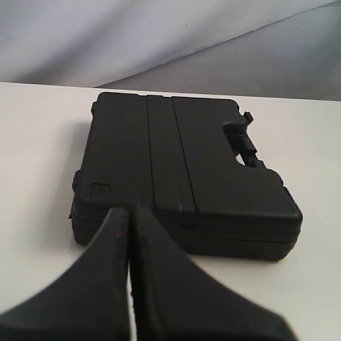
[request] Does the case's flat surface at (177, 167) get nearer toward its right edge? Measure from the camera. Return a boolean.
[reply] False
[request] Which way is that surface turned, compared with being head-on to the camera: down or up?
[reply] Up.
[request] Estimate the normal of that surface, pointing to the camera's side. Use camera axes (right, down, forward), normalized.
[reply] (0.14, -0.81, -0.58)
